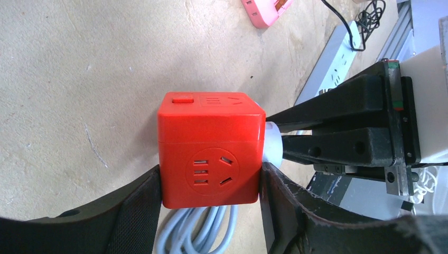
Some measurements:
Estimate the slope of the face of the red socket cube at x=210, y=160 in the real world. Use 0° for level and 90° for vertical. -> 31 degrees
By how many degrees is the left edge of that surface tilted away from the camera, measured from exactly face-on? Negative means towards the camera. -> -6
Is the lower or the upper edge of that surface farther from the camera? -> The lower edge
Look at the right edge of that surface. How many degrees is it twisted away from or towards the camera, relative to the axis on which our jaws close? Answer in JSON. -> {"direction": "away", "degrees": 9}
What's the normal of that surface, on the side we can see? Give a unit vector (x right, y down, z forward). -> x=0.15, y=0.35, z=-0.92
